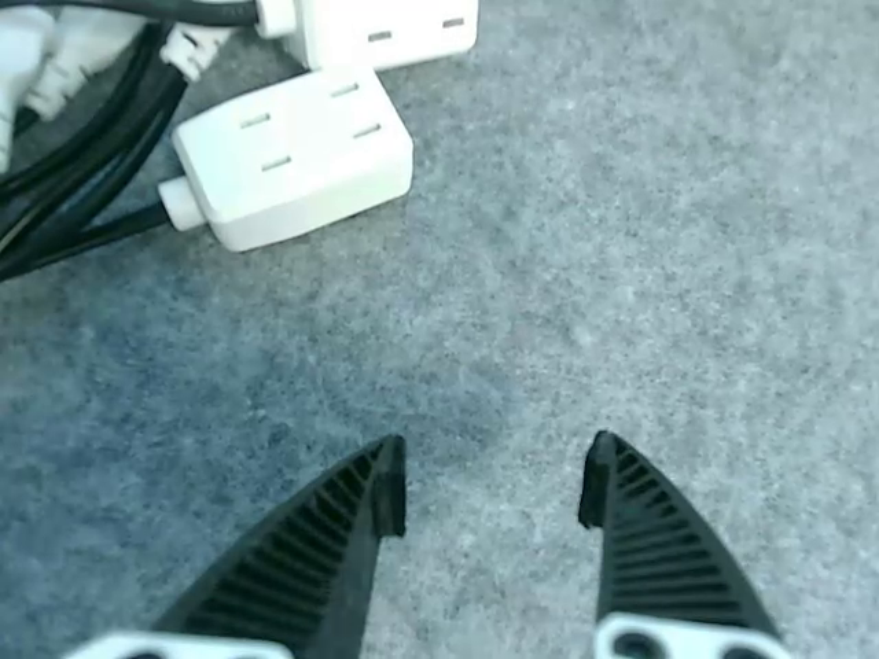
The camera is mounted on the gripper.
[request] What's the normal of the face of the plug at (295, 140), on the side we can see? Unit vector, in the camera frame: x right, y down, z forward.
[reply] [0.16, -0.20, -0.97]
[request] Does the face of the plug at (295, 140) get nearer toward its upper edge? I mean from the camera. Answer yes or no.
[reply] no
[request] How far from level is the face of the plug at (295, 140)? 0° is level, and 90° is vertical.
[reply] 3 degrees
